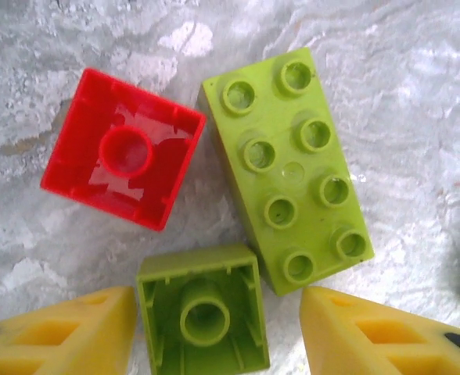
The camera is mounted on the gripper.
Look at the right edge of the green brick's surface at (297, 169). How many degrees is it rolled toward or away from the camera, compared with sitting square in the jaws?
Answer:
6 degrees away
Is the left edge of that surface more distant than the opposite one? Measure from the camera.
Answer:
nope
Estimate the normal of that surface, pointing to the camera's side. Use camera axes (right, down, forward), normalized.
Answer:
x=0.14, y=0.07, z=-0.99
